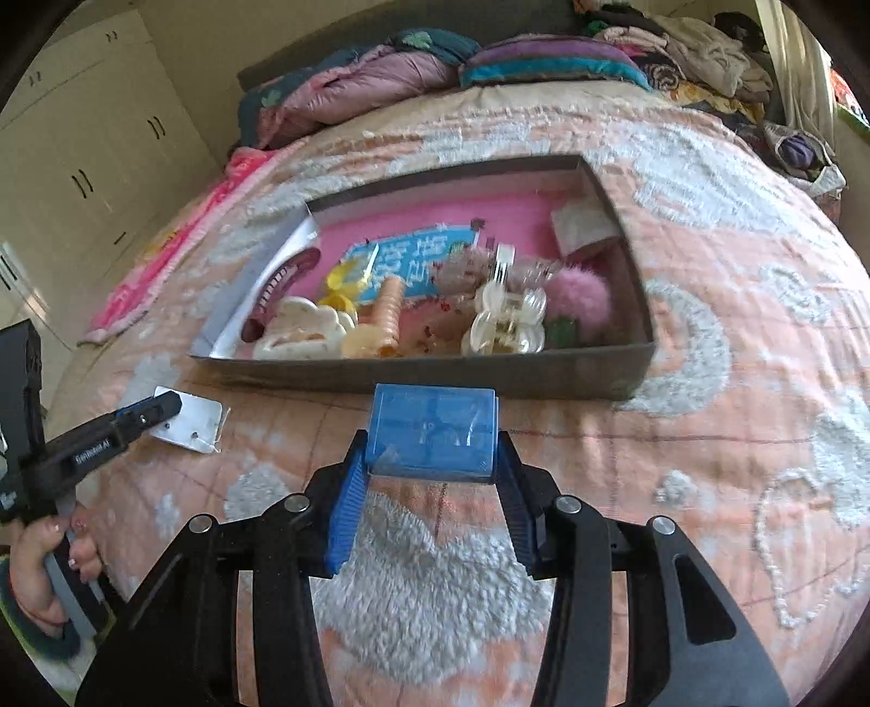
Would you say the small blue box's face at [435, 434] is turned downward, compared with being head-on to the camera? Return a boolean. False
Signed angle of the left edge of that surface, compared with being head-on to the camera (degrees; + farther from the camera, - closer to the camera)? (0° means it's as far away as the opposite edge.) 7
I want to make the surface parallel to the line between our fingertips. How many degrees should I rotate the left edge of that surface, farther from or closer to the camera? Turn it closer to the camera by 8 degrees.
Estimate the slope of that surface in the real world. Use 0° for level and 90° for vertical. 14 degrees.
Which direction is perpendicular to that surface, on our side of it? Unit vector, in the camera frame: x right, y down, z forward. x=-0.12, y=-0.45, z=-0.88
